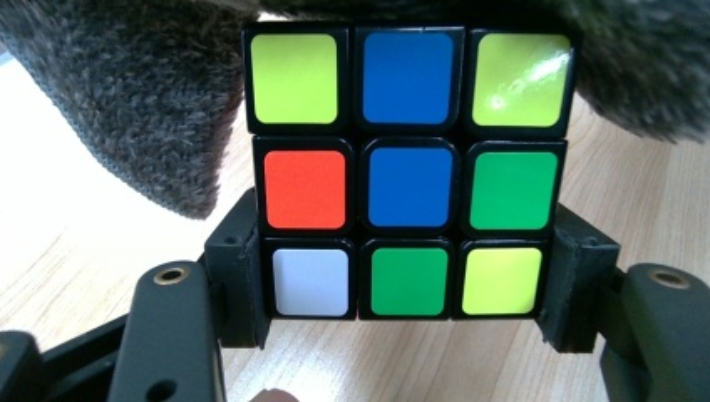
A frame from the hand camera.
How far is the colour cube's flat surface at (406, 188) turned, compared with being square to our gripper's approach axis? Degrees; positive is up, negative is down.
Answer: 0
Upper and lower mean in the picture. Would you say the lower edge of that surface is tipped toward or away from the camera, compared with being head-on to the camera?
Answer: Away.
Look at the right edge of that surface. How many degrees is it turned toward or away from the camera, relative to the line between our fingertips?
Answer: 2 degrees toward.
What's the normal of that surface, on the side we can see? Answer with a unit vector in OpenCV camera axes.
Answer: [-0.03, 0.33, -0.95]
